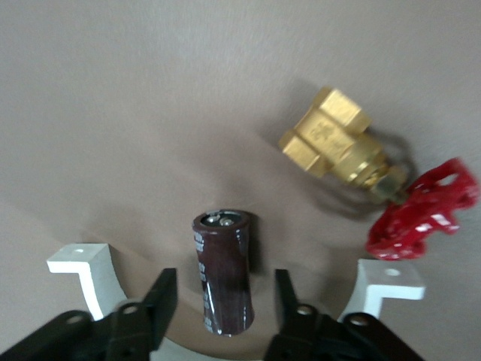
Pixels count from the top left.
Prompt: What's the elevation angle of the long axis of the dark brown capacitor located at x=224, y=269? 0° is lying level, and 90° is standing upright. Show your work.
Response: Ends: lower x=231, y=335; upper x=218, y=210
Axis, upper to lower (right, down, forward): [0.08, 0.98, 0.16]
Up: [-0.15, 0.26, -0.95]
Result: 5 degrees

